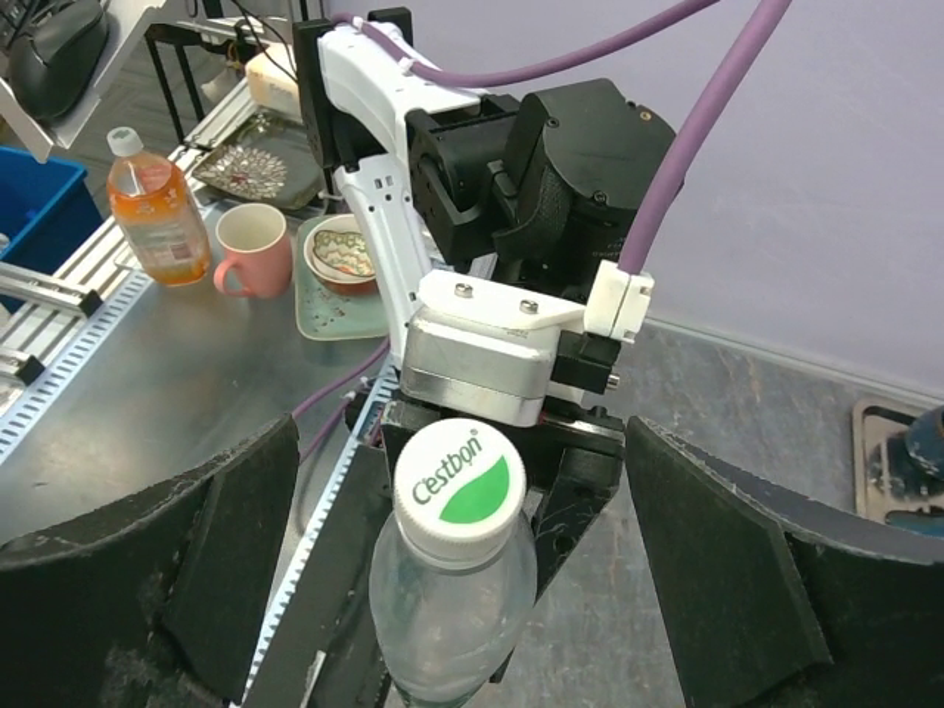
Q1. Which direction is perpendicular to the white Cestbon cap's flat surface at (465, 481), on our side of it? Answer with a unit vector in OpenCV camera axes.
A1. (0.07, -0.55, -0.83)

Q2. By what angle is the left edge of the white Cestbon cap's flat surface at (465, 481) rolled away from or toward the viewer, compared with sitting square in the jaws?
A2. Toward by 4 degrees

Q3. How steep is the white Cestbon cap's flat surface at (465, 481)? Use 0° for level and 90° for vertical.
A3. 1 degree

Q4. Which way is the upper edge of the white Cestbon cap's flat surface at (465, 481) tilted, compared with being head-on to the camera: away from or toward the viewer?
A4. Away

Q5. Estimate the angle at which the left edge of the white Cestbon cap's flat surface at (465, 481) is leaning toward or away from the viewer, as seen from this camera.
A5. Toward by 4 degrees

